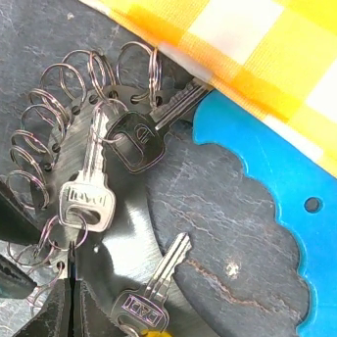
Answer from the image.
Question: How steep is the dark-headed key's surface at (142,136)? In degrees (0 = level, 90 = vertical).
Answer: 3 degrees

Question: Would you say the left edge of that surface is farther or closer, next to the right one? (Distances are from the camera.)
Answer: farther

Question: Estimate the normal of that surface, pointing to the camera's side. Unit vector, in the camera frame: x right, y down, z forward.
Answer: [-0.08, -0.02, -1.00]

